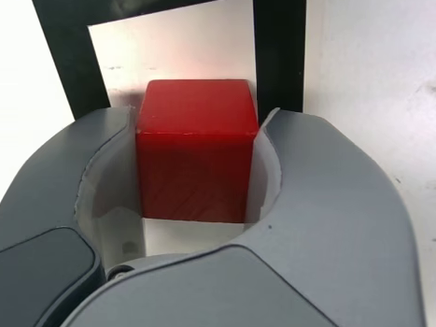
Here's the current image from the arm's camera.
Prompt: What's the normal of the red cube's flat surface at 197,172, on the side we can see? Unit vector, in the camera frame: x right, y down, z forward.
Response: x=0.04, y=0.55, z=-0.83

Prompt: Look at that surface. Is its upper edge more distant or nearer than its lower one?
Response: Nearer.

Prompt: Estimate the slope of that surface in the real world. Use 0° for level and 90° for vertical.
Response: 5 degrees.

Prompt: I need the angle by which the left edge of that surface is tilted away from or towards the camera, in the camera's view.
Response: 0 degrees.

